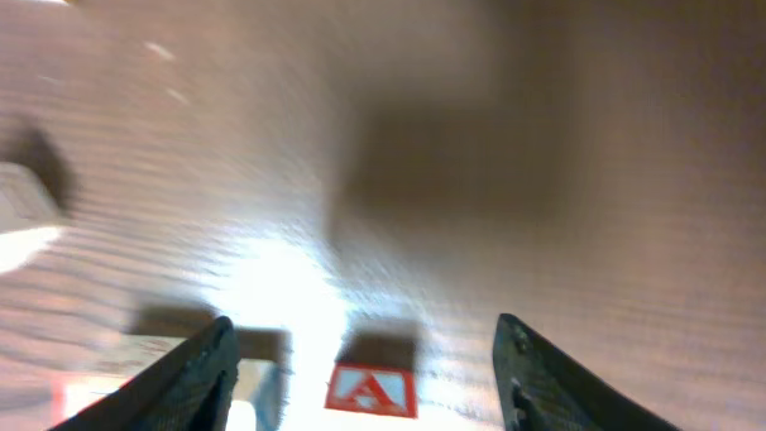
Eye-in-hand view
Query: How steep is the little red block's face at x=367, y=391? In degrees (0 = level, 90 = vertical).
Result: 86 degrees
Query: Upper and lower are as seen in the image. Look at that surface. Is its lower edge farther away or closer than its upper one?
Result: closer
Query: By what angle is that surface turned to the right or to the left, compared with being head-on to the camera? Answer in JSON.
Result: {"direction": "right", "degrees": 4}
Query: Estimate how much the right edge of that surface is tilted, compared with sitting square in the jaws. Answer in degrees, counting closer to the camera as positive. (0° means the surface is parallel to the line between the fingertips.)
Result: -1
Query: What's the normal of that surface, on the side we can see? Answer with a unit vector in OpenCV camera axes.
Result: x=0.04, y=-0.98, z=-0.17
